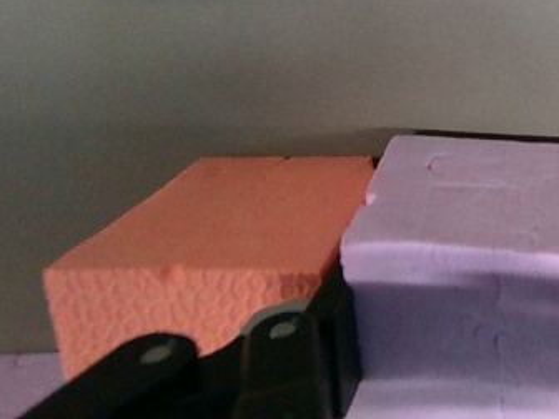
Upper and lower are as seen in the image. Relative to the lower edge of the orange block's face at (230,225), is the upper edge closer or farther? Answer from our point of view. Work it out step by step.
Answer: Normal (right, down, forward): [-0.17, -0.87, -0.45]
Result: Farther.
